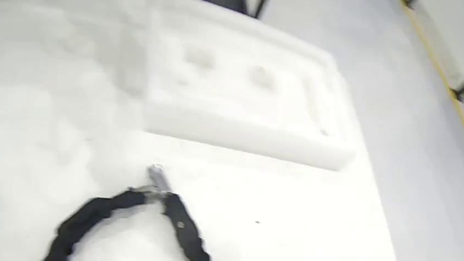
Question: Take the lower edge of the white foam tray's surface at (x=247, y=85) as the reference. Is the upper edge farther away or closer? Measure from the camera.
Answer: farther away

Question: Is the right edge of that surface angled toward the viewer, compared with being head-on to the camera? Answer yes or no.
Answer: no

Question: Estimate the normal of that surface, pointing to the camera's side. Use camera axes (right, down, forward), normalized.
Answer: [0.36, -0.66, -0.66]

